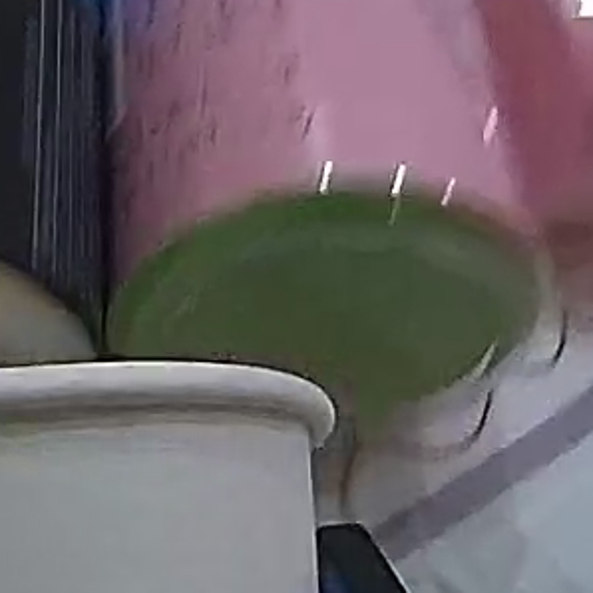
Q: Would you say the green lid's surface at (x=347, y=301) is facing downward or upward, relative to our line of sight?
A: downward
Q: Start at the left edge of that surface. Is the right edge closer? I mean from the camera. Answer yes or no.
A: no
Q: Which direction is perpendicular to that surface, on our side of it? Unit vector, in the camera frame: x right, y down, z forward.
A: x=0.15, y=0.76, z=-0.63
